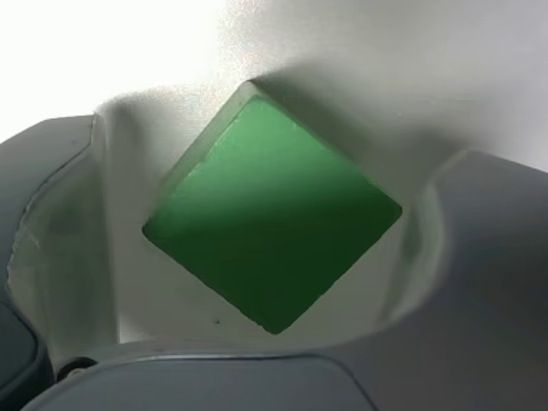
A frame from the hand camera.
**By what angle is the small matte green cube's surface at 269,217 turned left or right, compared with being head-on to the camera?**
8 degrees right

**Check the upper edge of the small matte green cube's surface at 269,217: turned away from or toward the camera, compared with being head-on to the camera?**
Toward

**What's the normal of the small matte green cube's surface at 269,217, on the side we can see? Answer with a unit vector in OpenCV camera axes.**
(0.15, 0.27, -0.95)

